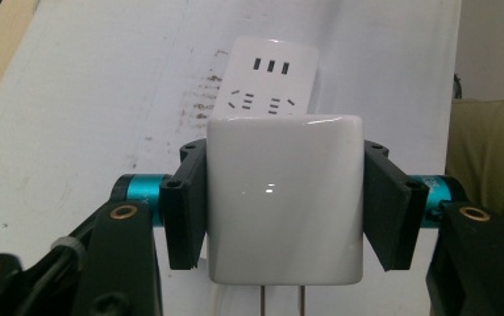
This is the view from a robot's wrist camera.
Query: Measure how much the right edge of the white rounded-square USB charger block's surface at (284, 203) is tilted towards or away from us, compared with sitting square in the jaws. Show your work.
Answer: Normal (right, down, forward): x=-0.05, y=0.04, z=-1.00
Line between the fingertips: x=1.00, y=0.00, z=-0.01
Result: Towards by 2 degrees.
